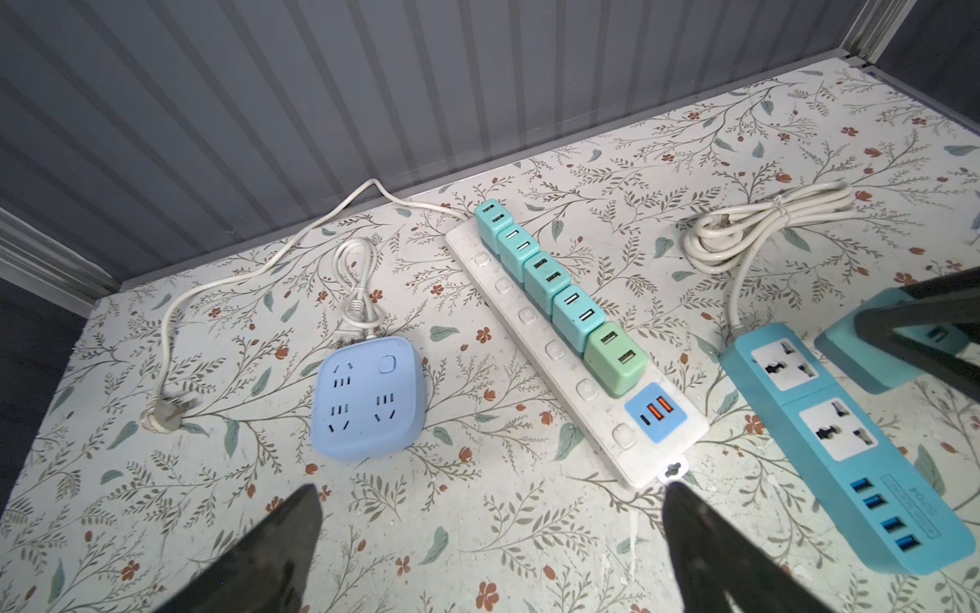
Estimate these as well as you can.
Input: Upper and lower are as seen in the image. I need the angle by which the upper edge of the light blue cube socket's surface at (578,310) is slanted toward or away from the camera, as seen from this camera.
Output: 30° away from the camera
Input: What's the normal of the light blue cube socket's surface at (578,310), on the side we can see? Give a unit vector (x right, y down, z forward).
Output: [-0.19, -0.52, -0.84]
